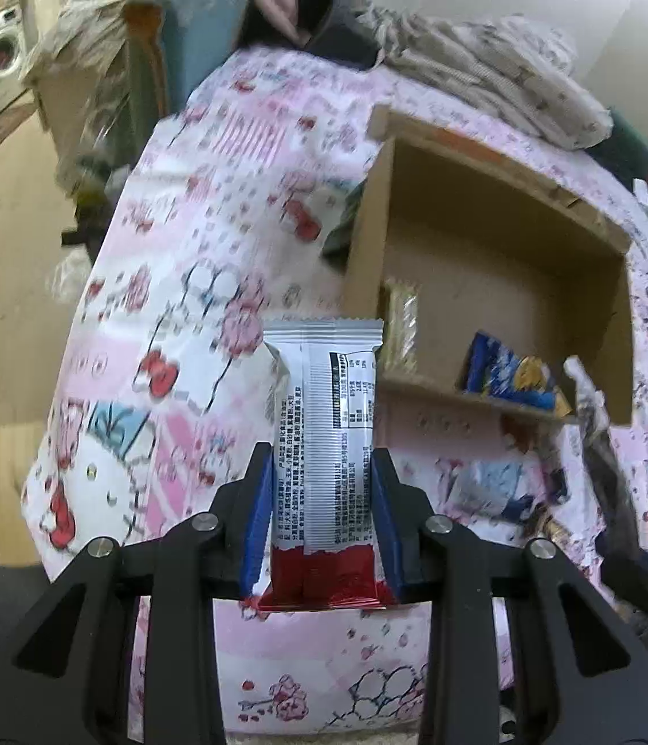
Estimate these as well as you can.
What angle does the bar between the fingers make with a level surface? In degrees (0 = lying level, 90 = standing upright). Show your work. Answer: Ends: lower x=320, y=615; upper x=329, y=318
Axis, upper to lower (right, down, forward): [-0.03, 0.98, -0.22]
Up: [0.19, -0.39, -0.90]
Result: 11 degrees
